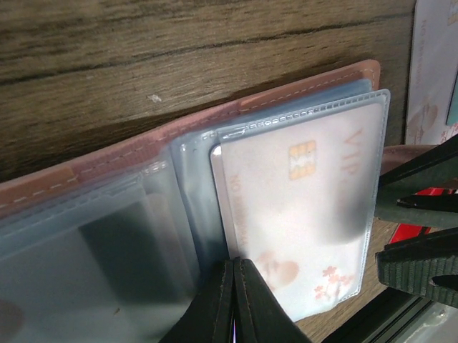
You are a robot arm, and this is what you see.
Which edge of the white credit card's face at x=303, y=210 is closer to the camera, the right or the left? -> left
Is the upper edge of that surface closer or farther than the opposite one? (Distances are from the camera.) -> closer
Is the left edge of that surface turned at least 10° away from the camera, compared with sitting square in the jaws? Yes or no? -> no
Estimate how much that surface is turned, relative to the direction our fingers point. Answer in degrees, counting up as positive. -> -3
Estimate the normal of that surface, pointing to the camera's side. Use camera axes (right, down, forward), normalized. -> (0.33, 0.42, -0.84)
